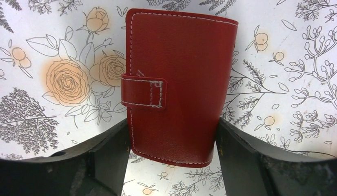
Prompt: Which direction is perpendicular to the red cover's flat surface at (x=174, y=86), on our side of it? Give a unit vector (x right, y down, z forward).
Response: [-0.11, 0.28, -0.95]

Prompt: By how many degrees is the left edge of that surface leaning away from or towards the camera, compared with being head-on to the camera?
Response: Away by 4 degrees.

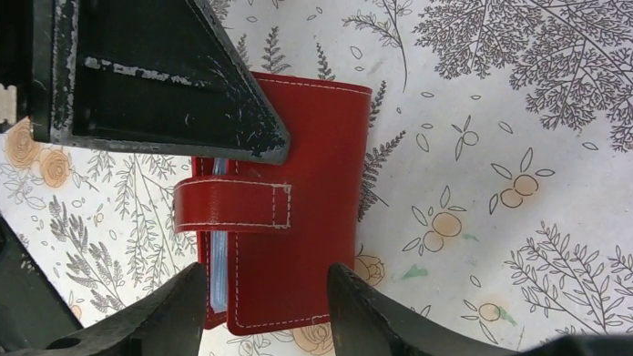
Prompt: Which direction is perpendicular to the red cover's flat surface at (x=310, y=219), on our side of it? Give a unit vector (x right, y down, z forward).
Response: [0.48, 0.00, -0.88]

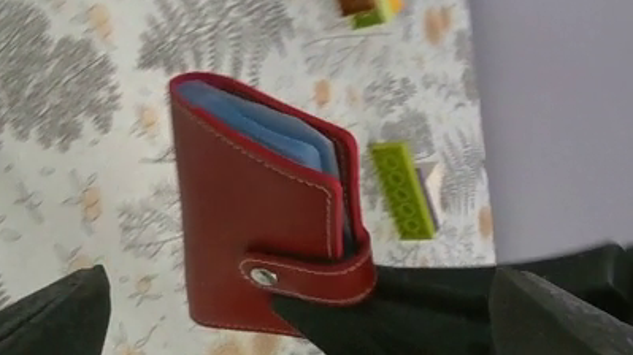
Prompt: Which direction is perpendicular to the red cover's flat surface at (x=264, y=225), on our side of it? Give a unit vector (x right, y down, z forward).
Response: [-0.43, 0.51, -0.74]

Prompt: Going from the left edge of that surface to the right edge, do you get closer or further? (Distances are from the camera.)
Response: Closer.

